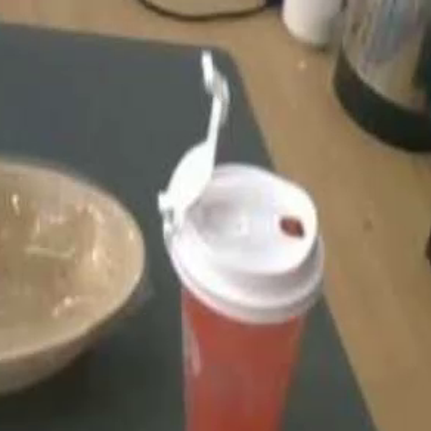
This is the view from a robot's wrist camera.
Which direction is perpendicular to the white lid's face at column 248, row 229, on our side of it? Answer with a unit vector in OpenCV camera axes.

x=0.05, y=-0.80, z=-0.60

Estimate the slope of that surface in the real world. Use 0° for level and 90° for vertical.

6 degrees.

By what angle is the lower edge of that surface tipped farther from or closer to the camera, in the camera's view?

53 degrees closer.

